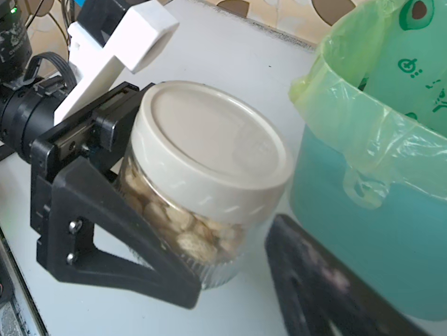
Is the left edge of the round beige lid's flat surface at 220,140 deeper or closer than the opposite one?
Closer.
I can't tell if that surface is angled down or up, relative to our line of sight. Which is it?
Up.
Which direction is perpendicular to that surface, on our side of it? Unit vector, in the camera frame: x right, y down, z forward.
[0.40, -0.66, -0.63]
